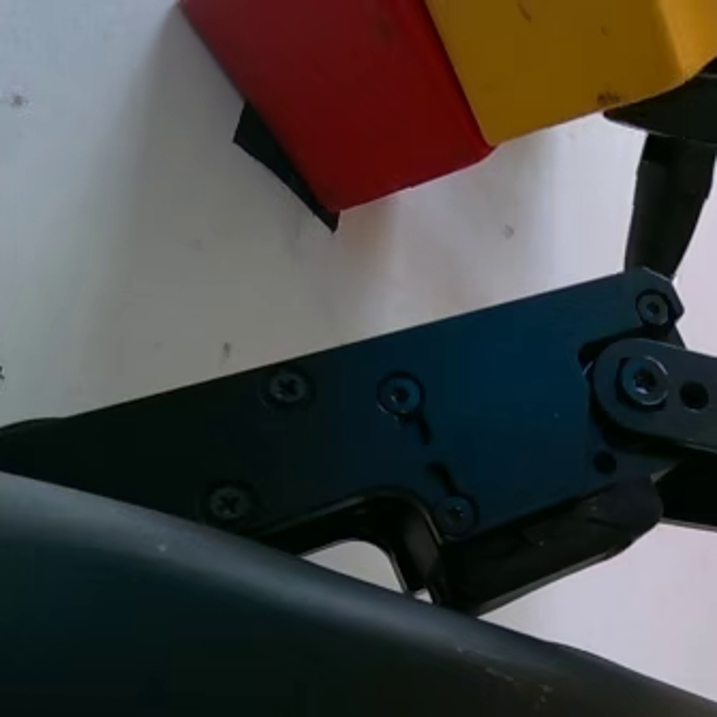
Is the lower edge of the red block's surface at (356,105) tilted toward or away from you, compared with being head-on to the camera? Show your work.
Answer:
Normal (right, down, forward): x=-0.47, y=0.58, z=-0.66
Result: Away from me.
